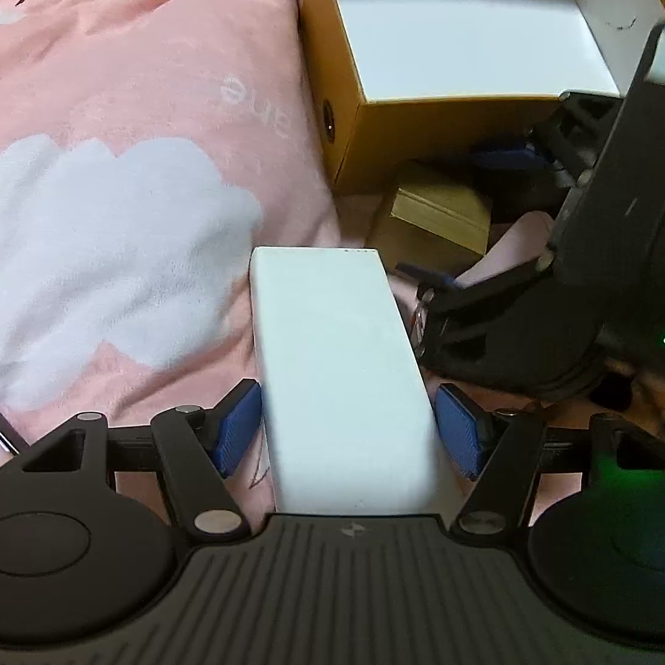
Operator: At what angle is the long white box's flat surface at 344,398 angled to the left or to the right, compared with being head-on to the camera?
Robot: right by 7 degrees
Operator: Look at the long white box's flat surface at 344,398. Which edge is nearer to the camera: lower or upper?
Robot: lower
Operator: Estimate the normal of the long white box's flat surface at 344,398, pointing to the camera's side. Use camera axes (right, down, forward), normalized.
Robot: (0.09, -0.64, -0.76)
